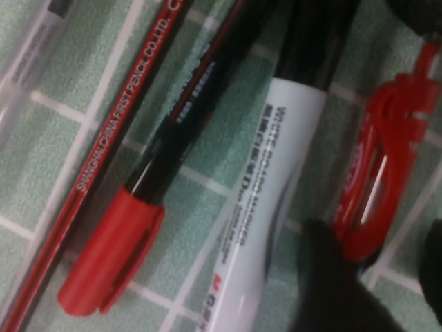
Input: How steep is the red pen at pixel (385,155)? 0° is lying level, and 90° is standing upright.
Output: 2°.
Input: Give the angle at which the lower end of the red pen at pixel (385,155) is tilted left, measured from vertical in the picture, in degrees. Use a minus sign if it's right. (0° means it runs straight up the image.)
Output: 19
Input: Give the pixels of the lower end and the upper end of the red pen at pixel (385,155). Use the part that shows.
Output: (350,260) and (424,41)
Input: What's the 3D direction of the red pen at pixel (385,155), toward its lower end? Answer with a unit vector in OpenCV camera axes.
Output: [-0.27, 0.96, 0.12]
